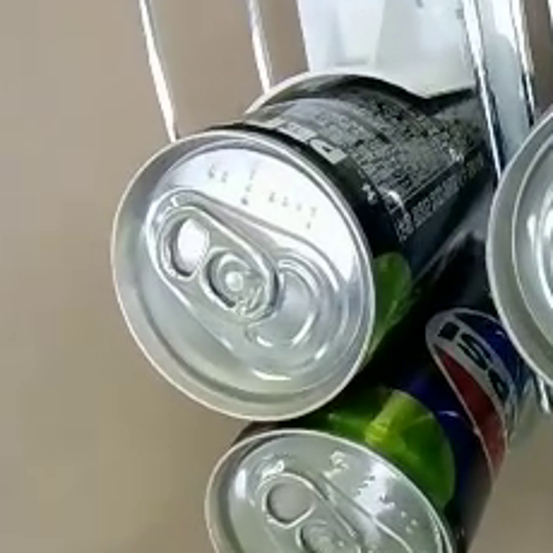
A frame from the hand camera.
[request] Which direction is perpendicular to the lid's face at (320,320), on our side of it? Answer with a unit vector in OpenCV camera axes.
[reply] (-0.42, 0.26, -0.87)
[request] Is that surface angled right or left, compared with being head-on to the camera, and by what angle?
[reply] 23° left
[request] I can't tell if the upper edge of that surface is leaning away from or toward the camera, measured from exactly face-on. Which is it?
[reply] Toward
